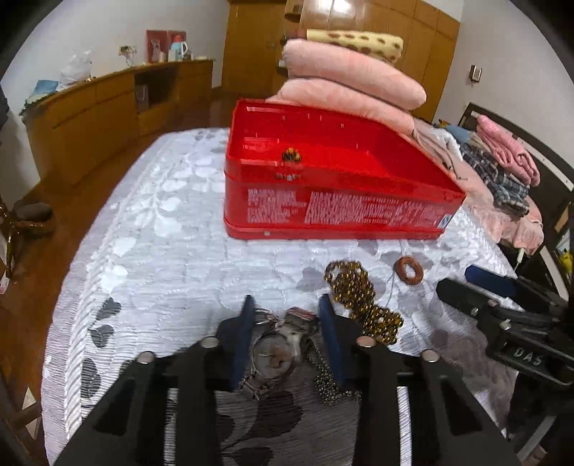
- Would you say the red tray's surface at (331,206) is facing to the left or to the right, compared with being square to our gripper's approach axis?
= to the right
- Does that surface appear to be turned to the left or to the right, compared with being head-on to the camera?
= to the right
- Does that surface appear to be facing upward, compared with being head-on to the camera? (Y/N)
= N
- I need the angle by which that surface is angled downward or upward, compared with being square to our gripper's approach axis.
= 32° downward
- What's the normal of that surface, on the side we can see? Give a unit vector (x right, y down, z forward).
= x=0.15, y=0.69, z=-0.71
